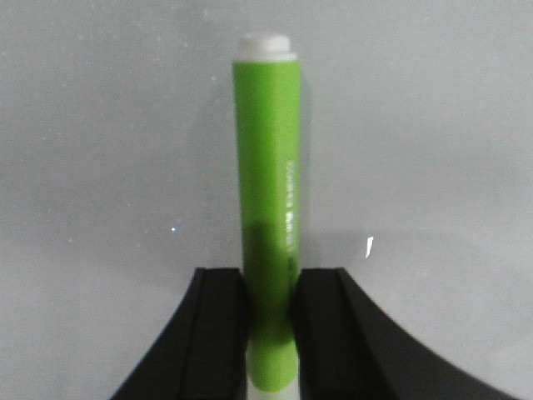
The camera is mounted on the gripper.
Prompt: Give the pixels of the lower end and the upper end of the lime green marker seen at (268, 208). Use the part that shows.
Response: (271, 392) and (266, 33)

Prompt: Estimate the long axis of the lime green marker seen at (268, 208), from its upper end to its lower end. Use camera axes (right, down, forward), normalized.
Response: (0.01, 0.91, 0.42)

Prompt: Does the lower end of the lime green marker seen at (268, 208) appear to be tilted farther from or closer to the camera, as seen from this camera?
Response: Farther from the camera.

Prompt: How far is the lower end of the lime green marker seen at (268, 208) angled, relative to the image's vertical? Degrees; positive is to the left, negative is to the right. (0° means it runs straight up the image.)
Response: -1

